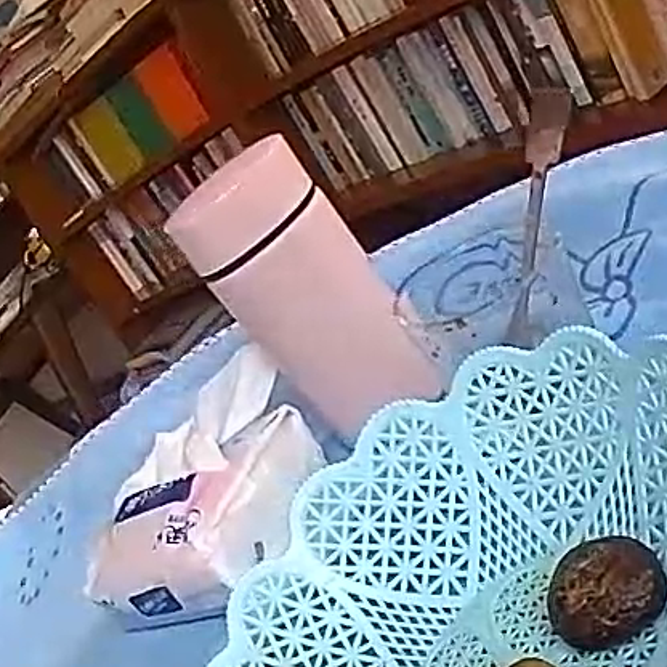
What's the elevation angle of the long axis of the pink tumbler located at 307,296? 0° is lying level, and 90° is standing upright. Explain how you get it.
Ends: lower 400,424; upper 220,167
Axis, upper to lower (right, down, forward): x=0.56, y=0.74, z=0.38
Up: x=-0.62, y=-0.72, z=-0.31
Result: 85°
